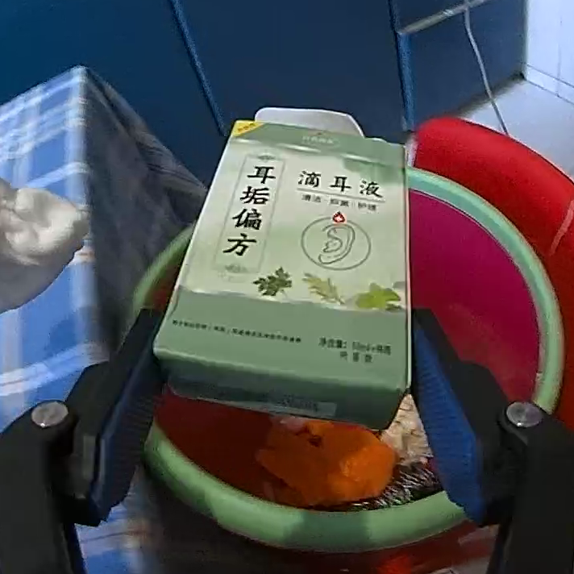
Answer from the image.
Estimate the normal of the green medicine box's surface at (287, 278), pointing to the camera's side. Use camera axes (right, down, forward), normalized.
[0.01, -0.55, -0.83]
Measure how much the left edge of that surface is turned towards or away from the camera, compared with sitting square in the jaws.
0°
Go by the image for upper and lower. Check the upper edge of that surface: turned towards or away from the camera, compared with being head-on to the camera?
away
